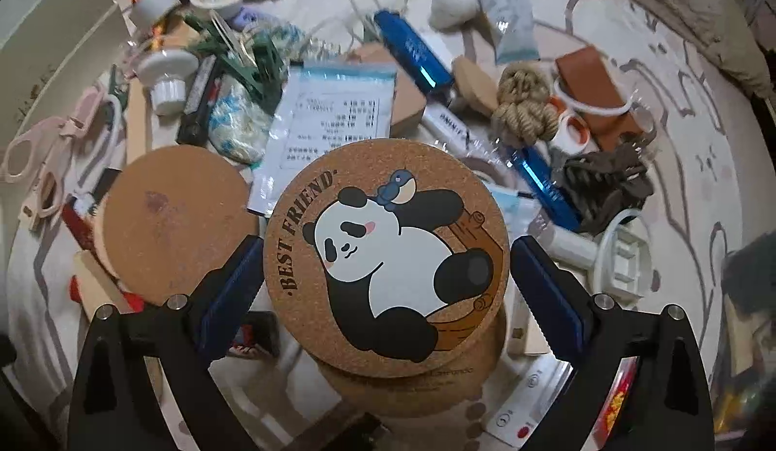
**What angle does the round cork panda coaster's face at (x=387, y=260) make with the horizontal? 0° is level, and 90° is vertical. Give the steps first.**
Normal (right, down, forward): x=0.04, y=-0.08, z=-1.00
Up: x=0.13, y=-0.23, z=-0.96
Result: 11 degrees

